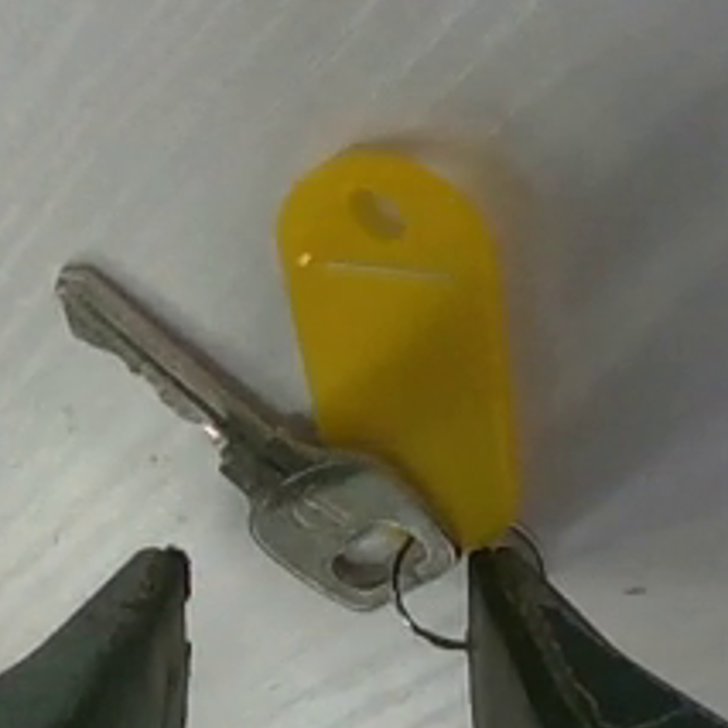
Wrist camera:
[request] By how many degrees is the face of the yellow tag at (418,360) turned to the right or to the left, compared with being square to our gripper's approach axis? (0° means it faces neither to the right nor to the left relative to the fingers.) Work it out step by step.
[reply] Normal (right, down, forward): (-0.26, 0.57, -0.78)
Fingers: (-0.01, -0.75, 0.66)
Result: 16 degrees left.
